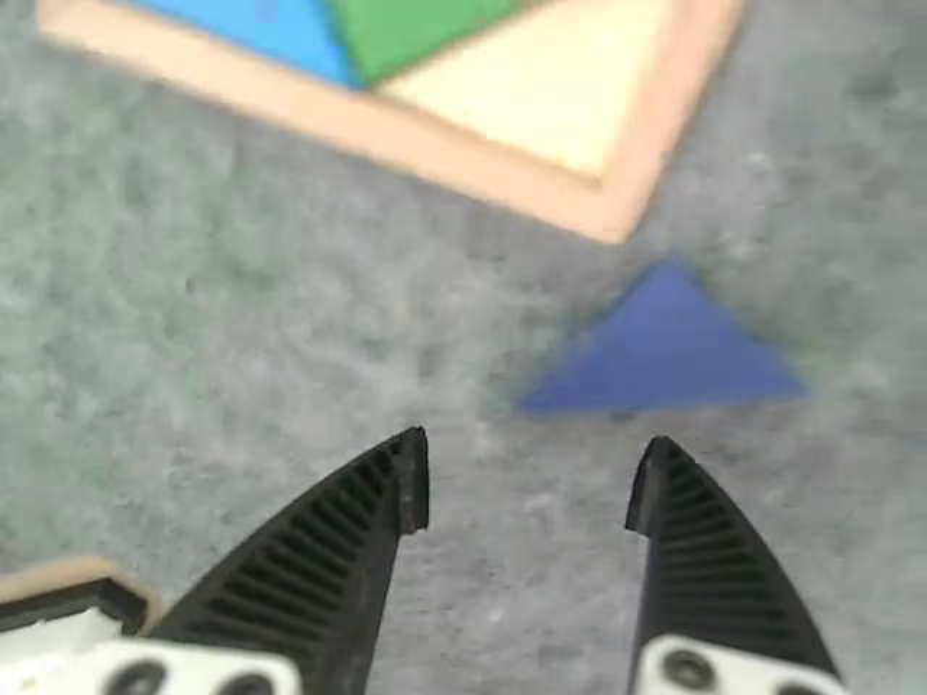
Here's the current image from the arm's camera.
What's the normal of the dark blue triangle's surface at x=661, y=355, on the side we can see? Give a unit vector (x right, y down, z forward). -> (-0.03, 0.37, -0.93)
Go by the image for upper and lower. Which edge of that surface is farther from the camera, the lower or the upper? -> lower
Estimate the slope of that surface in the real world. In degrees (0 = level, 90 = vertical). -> 2°
